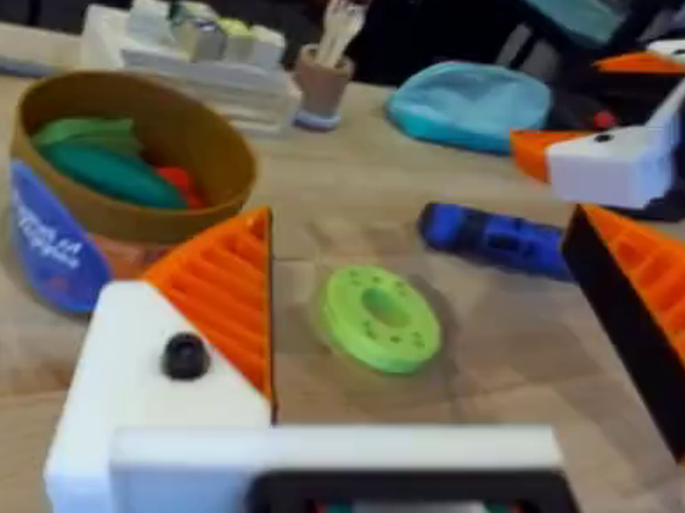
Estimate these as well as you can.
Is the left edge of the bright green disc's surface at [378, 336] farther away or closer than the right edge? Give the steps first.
Normal (right, down, forward): [0.43, -0.70, -0.57]
Result: closer

